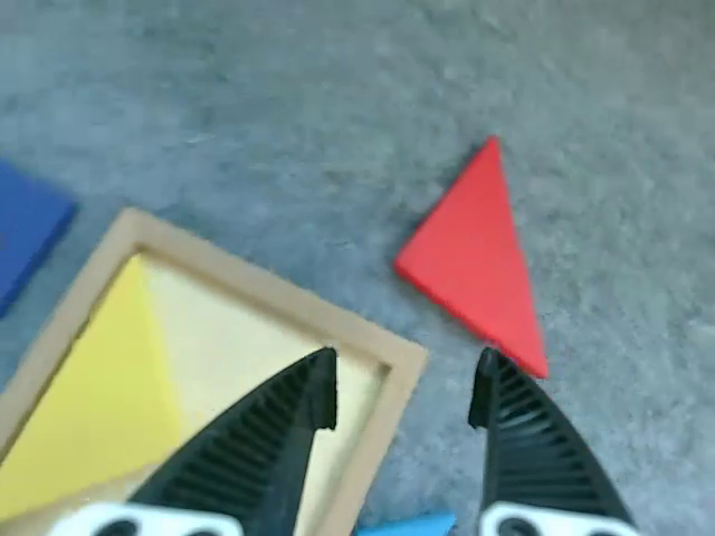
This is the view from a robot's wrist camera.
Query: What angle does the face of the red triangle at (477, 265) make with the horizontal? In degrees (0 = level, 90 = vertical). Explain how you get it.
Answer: Normal (right, down, forward): [0.07, -0.26, -0.96]
Up: [0.04, -0.26, -0.97]
Result: 2 degrees
